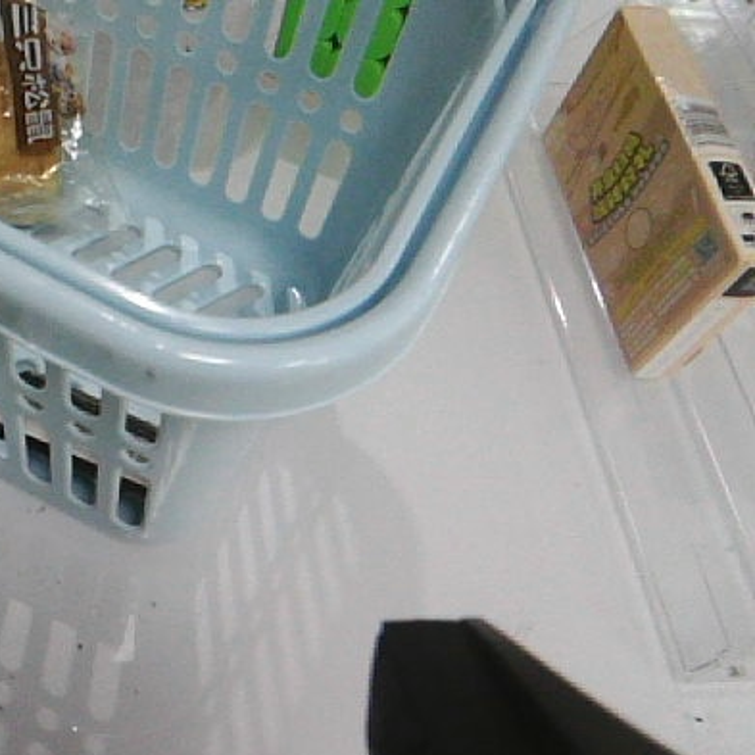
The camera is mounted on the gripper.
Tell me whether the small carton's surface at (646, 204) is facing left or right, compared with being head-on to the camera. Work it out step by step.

Normal (right, down, forward): x=-0.93, y=-0.01, z=-0.37
Result: left

